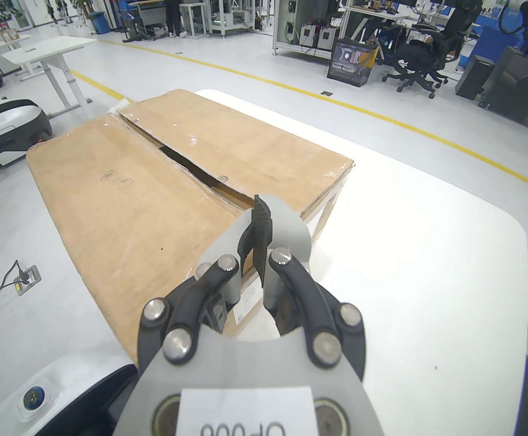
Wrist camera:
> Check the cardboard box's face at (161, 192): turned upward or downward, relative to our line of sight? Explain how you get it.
Normal (right, down, forward): x=0.02, y=-0.59, z=-0.81
Result: Up
